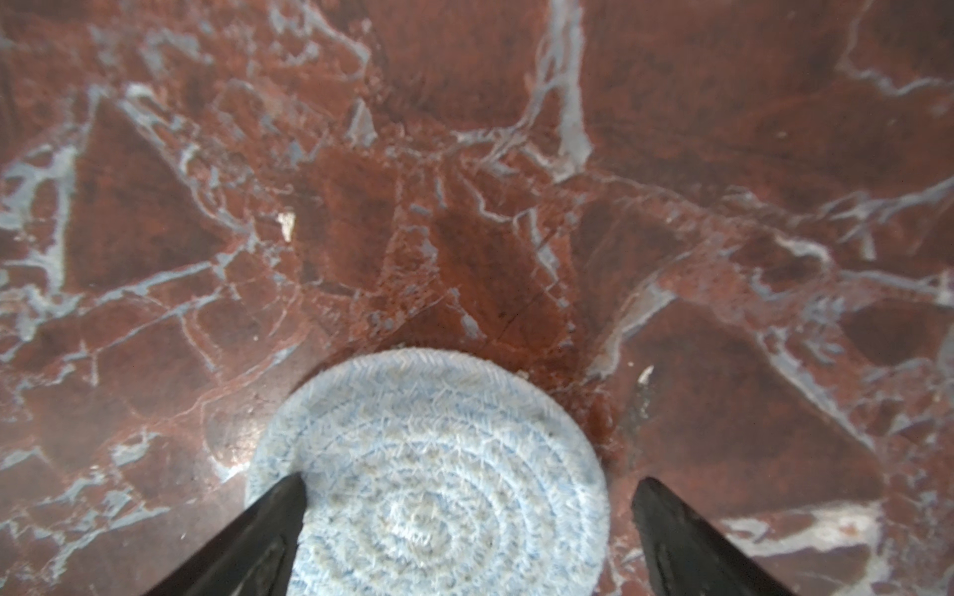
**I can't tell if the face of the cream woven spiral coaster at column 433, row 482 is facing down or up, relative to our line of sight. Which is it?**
down

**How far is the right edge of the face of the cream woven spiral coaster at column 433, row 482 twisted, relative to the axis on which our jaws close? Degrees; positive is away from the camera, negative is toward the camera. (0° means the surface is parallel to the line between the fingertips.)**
-1

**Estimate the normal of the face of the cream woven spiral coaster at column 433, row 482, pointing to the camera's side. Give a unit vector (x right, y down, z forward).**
(0.01, 0.26, -0.96)

